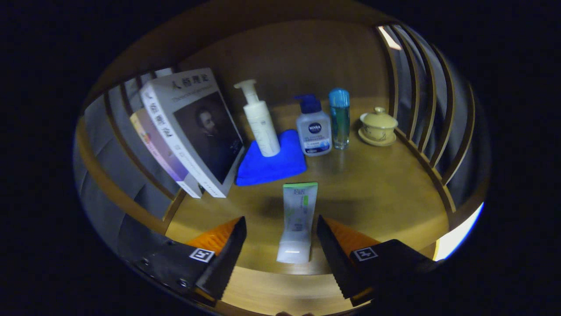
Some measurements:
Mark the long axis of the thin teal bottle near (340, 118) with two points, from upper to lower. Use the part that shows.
(337, 87) and (340, 149)

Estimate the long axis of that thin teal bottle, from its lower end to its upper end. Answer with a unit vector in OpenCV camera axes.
(-0.25, -0.73, -0.64)

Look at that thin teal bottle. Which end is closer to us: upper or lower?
upper

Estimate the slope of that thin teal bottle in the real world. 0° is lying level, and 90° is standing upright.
90 degrees

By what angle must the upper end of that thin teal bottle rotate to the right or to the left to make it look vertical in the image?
turn it 3 degrees right

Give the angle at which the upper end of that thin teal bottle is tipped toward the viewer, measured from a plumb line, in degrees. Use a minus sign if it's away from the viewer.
0

